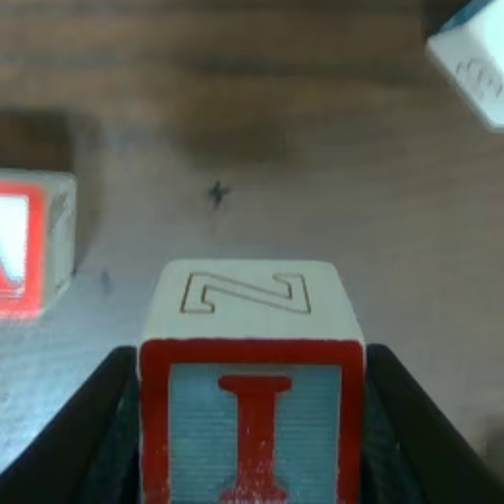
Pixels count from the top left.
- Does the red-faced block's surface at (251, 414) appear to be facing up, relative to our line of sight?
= Nope
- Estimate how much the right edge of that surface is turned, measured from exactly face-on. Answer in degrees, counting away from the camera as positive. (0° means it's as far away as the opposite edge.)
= 2
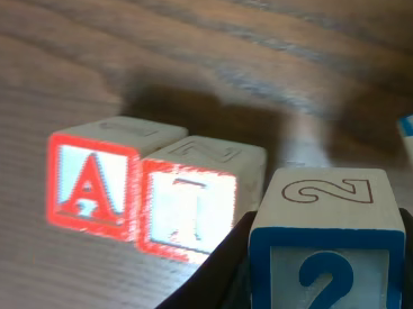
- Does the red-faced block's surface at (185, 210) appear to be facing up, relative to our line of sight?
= Nope
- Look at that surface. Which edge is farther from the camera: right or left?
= The left edge
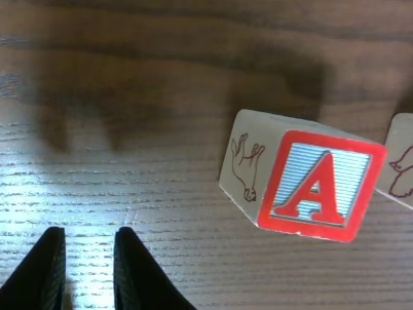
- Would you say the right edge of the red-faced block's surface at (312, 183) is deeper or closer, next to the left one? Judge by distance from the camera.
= Deeper
